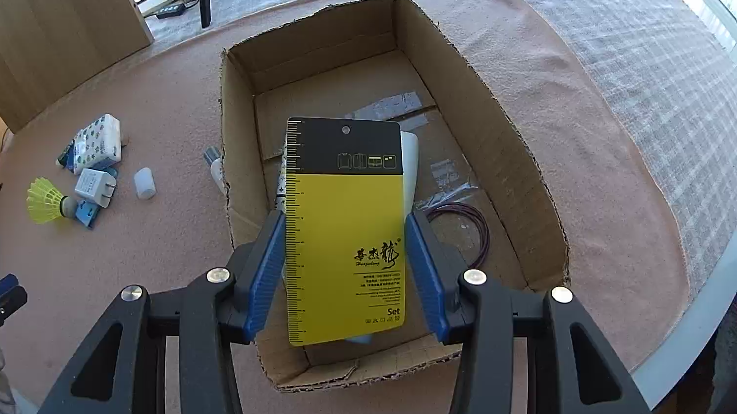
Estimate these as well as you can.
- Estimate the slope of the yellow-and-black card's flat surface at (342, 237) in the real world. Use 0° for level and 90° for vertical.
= 26°.
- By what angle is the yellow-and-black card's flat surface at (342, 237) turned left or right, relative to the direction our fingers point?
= 10° right.
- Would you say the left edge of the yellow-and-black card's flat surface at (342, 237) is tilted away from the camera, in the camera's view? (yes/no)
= No.
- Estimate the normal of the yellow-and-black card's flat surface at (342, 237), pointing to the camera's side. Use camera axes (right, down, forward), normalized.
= (0.23, -0.01, -0.97)
